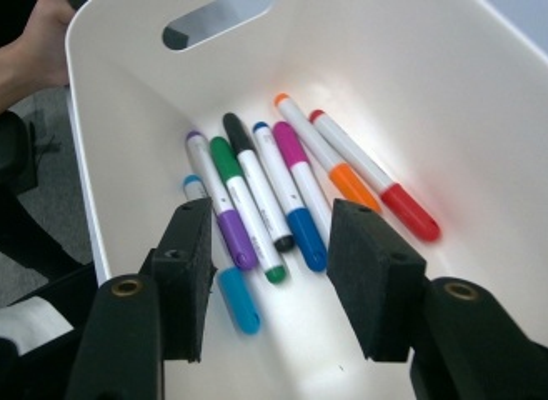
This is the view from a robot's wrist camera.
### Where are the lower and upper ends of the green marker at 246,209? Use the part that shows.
279,282 and 214,137

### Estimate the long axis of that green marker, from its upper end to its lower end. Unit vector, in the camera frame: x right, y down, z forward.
x=0.41, y=0.83, z=-0.39

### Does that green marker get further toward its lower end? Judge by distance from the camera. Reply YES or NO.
NO

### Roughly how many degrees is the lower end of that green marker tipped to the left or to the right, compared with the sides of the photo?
24° right

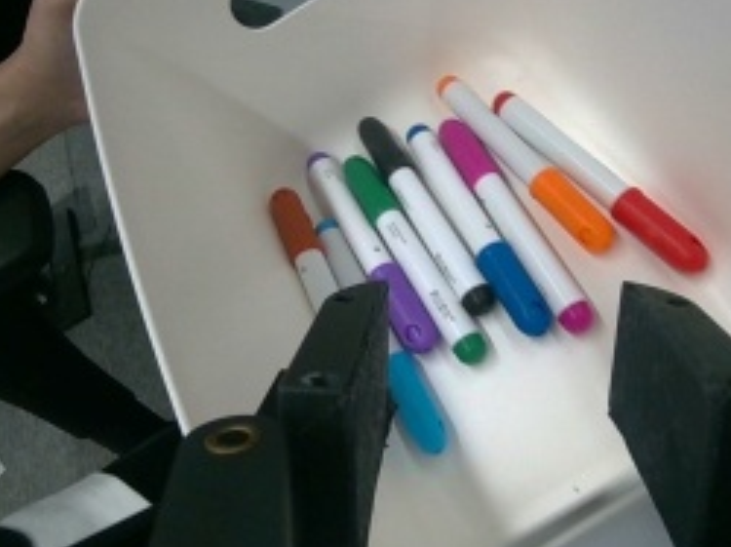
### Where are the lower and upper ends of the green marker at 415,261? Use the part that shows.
478,361 and 350,159

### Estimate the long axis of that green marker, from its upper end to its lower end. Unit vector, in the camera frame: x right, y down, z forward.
x=0.42, y=0.73, z=-0.54

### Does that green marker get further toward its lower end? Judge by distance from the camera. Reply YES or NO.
NO

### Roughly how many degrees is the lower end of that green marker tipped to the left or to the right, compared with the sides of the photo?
32° right

